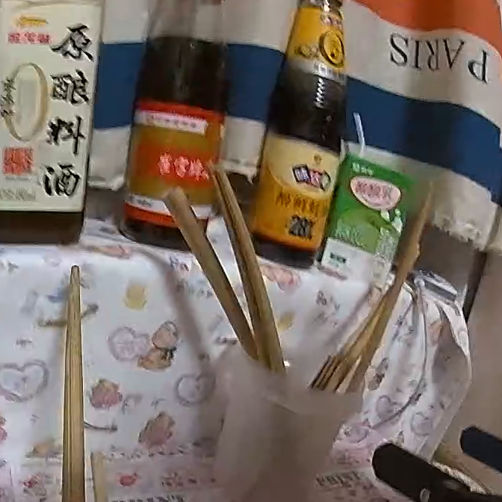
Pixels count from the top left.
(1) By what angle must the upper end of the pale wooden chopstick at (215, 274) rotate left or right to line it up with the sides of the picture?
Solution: Turn it 27 degrees right
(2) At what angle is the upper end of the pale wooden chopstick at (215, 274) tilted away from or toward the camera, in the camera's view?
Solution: 26 degrees toward
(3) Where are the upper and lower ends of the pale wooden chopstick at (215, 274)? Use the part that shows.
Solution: (168, 189) and (256, 362)
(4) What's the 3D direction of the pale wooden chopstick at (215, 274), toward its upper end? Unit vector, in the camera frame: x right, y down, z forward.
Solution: x=-0.37, y=-0.84, z=-0.40
